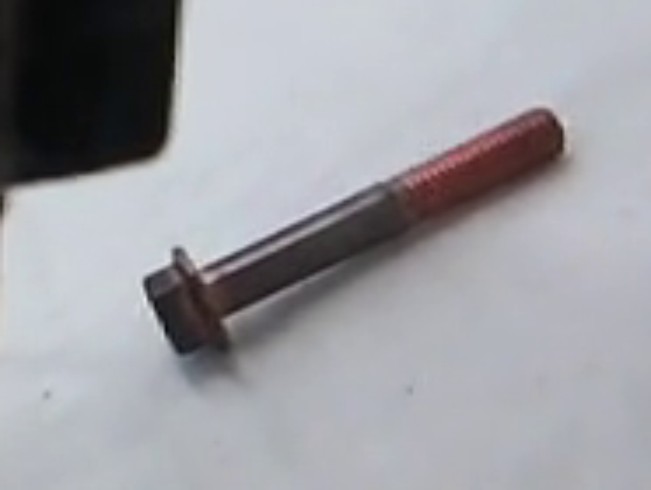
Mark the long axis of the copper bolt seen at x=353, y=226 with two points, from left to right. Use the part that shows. x=158, y=319 and x=563, y=127
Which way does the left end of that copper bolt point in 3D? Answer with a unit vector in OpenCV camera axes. (-0.89, 0.43, -0.15)
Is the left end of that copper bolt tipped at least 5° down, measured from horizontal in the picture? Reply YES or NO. YES
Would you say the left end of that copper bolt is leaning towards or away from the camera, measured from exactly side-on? towards
